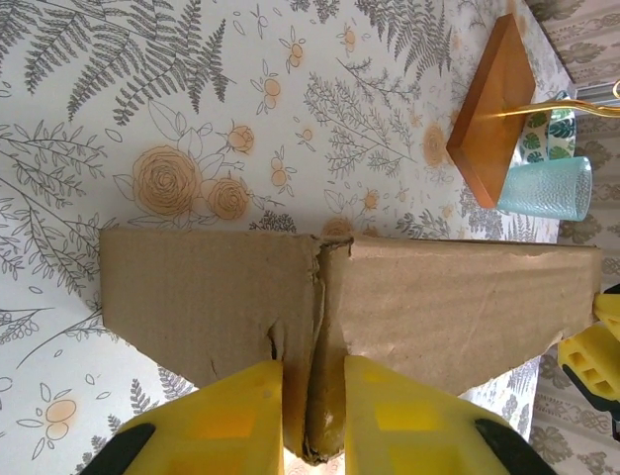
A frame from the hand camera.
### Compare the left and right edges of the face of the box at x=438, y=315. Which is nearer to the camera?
left

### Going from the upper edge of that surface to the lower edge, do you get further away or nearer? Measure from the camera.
further away

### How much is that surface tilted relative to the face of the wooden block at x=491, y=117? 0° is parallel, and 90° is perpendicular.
3 deg

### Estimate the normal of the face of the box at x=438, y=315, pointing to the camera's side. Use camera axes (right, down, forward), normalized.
x=0.67, y=0.12, z=-0.74

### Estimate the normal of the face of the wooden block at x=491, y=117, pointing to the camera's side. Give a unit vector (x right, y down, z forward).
x=0.67, y=0.08, z=-0.74

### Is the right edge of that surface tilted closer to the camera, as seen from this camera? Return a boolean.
false

